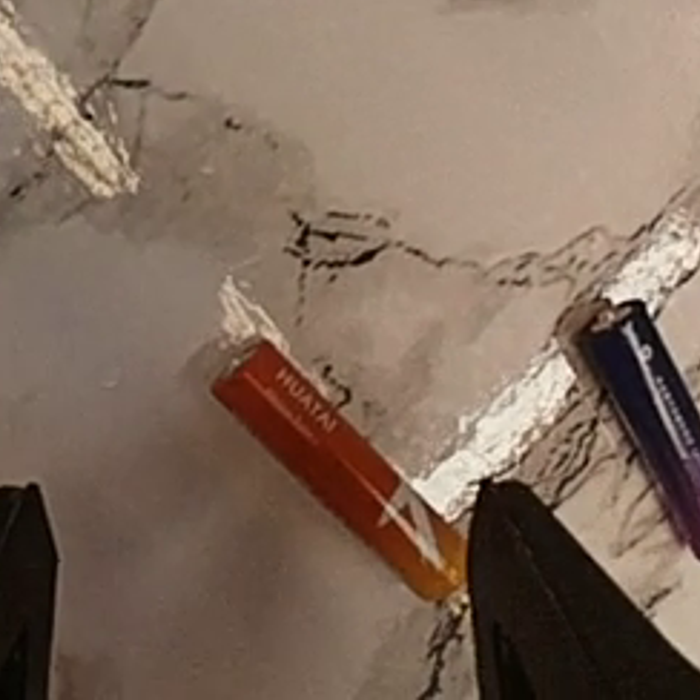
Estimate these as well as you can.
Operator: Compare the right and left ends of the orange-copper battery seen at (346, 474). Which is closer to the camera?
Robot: Left.
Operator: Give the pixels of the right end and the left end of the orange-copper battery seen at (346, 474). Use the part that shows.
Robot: (464, 582) and (231, 364)
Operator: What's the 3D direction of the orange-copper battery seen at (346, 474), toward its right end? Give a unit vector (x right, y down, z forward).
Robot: (0.68, 0.69, 0.24)
